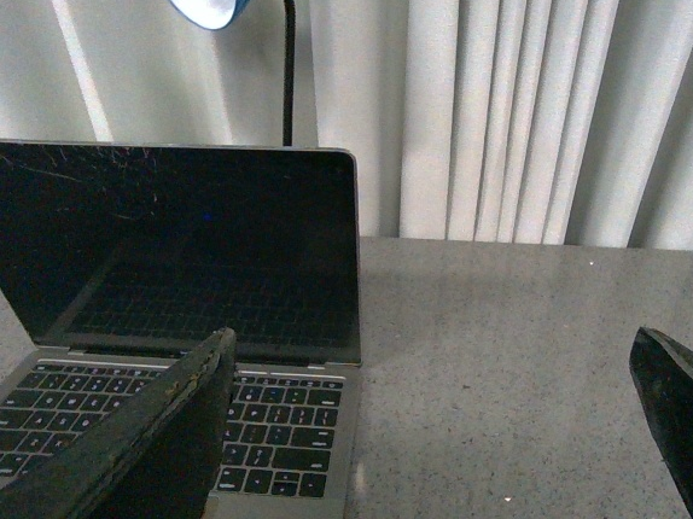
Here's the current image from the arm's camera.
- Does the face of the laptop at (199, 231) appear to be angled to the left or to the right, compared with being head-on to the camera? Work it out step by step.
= Normal (right, down, forward): (-0.13, 0.64, -0.76)
Result: left
